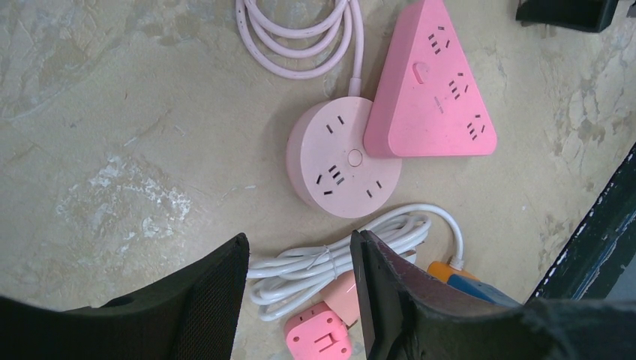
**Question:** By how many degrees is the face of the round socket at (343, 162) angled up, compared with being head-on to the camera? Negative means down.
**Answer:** -2

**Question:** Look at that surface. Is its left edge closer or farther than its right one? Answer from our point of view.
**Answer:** Closer.

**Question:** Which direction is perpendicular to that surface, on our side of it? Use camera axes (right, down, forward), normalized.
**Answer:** (0.44, 0.07, -0.89)

